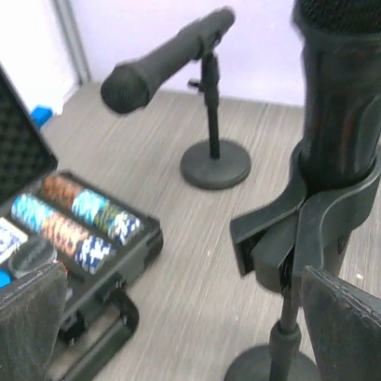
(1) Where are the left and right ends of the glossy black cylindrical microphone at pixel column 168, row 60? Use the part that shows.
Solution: column 106, row 105 and column 234, row 14
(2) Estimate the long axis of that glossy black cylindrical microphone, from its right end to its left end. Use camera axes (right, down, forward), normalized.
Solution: (-0.52, 0.58, -0.62)
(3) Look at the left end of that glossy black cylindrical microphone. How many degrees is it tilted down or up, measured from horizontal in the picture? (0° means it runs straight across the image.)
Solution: down by 35°
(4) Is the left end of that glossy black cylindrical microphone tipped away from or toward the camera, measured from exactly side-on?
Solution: toward the camera
